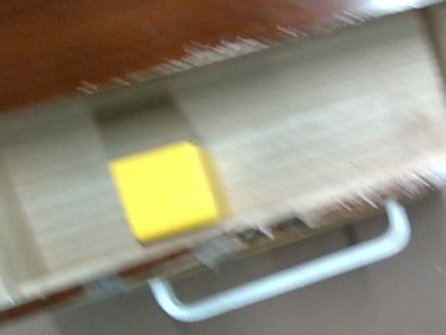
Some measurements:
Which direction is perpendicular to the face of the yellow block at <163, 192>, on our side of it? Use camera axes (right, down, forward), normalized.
[-0.15, -0.20, -0.97]

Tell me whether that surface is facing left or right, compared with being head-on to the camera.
Left.

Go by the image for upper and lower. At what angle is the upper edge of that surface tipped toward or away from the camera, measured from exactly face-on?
9 deg away from the camera.

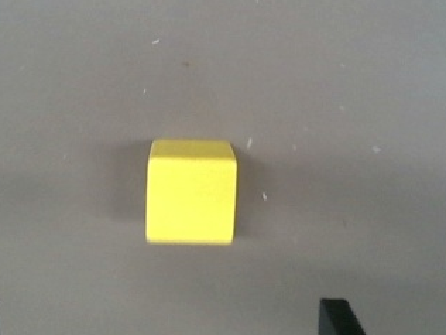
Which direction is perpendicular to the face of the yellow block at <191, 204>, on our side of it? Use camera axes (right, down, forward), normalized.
[0.06, 0.23, -0.97]

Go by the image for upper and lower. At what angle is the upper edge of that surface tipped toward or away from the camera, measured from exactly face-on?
17 deg toward the camera.

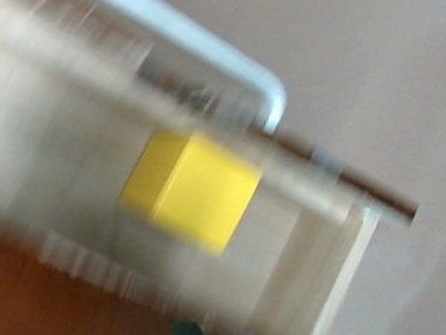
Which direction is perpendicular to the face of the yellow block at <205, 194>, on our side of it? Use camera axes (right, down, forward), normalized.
[0.46, 0.18, -0.87]

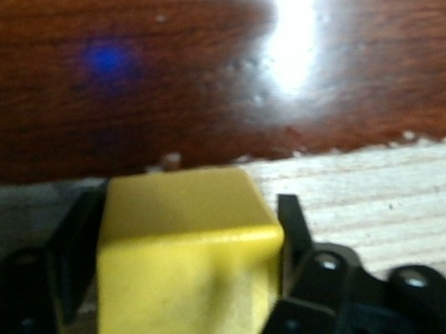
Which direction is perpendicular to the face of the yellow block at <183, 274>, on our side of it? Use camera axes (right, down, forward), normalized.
[0.14, 0.28, -0.95]

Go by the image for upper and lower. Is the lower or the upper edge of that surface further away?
The lower edge.

